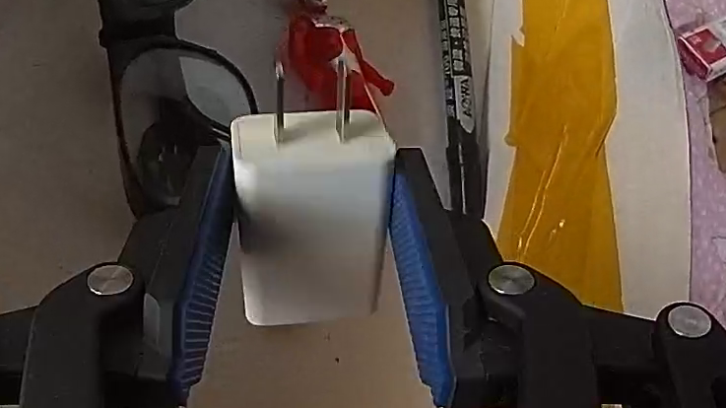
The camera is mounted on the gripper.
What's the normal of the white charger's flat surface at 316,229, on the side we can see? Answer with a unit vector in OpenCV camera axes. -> x=0.13, y=0.64, z=-0.76
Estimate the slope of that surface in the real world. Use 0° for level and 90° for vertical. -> 51 degrees
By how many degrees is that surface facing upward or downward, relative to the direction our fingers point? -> Down by 6 degrees
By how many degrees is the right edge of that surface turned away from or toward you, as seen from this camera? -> Away by 5 degrees
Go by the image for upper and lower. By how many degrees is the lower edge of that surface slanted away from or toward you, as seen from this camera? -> Away by 42 degrees
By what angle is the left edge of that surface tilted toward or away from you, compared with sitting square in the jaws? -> Toward by 2 degrees
